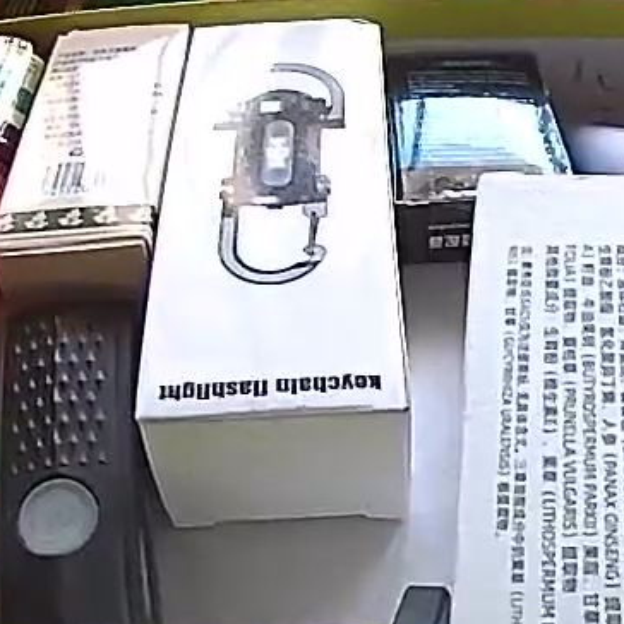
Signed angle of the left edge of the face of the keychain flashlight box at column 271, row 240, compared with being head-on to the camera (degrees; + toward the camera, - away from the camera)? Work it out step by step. Normal (right, down, forward): x=-0.04, y=-0.68, z=-0.74
Result: -5
